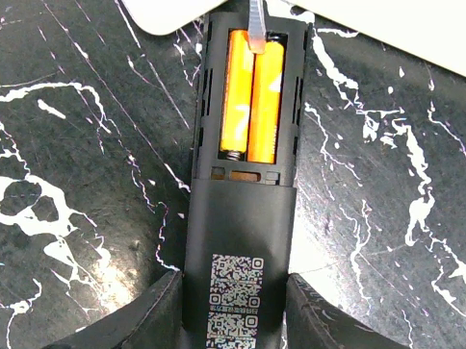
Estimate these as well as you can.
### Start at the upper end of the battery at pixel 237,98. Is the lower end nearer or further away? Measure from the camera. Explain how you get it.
Ends: lower 231,159; upper 244,30
Axis, upper to lower (right, down, forward): x=-0.10, y=0.99, z=-0.10
Result: nearer

